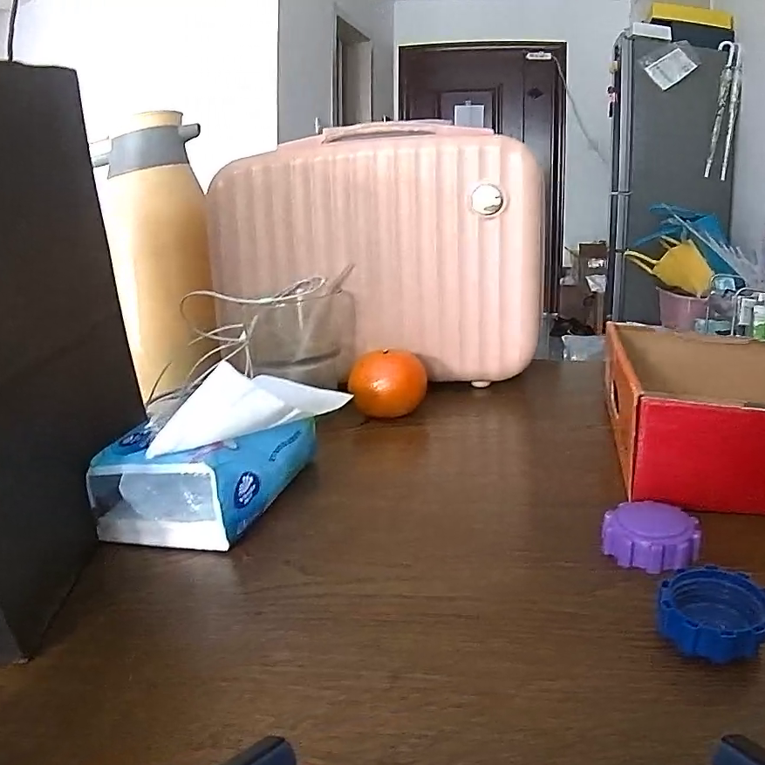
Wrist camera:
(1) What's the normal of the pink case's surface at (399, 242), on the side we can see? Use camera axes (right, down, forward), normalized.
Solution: [-0.16, 0.30, -0.94]
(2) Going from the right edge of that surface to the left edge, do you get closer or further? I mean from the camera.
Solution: Further
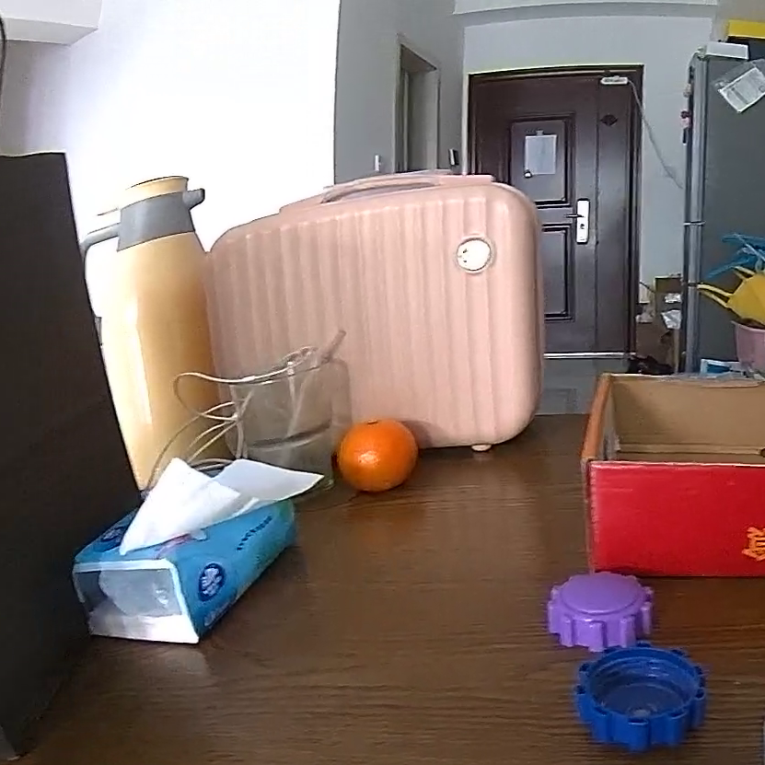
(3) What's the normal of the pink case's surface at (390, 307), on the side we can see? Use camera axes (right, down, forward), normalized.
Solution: [-0.26, 0.24, -0.93]
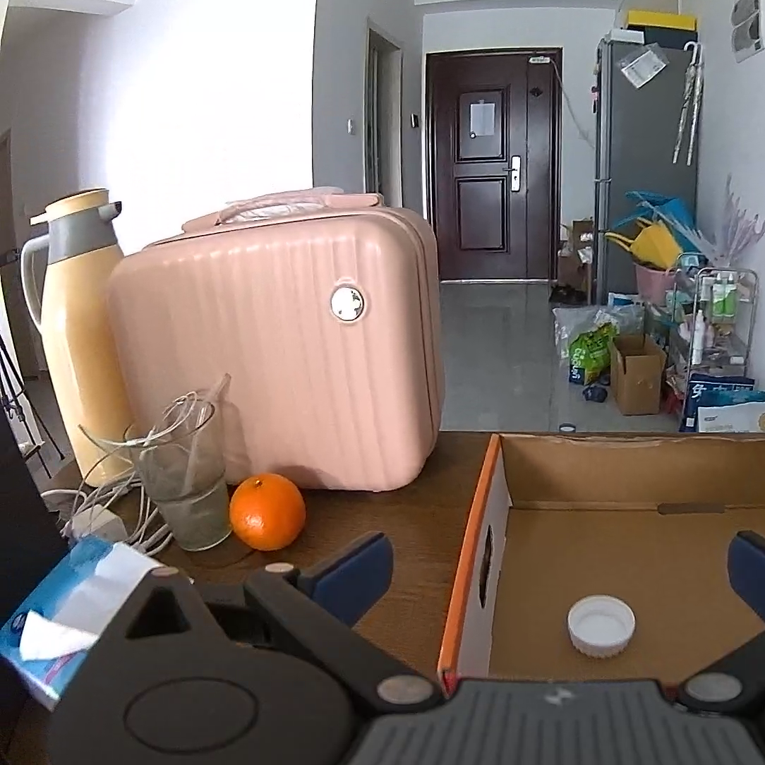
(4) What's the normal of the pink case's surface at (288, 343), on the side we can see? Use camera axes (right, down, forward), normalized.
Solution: [-0.23, 0.40, -0.89]
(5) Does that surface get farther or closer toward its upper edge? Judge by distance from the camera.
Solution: Closer
